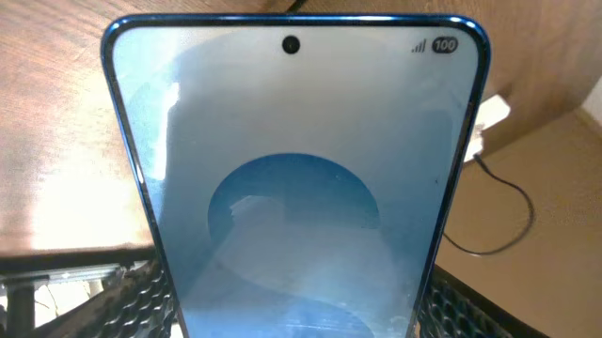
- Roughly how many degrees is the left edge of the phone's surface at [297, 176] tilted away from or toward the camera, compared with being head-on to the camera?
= 3 degrees away.
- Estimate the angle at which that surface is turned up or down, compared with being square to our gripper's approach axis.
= 1 degree down.
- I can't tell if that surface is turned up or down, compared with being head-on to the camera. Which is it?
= Down.
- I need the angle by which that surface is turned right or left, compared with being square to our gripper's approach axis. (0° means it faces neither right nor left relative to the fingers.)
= 2 degrees left.
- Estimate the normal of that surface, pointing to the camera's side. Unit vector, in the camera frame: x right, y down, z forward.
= x=-0.03, y=0.45, z=-0.89
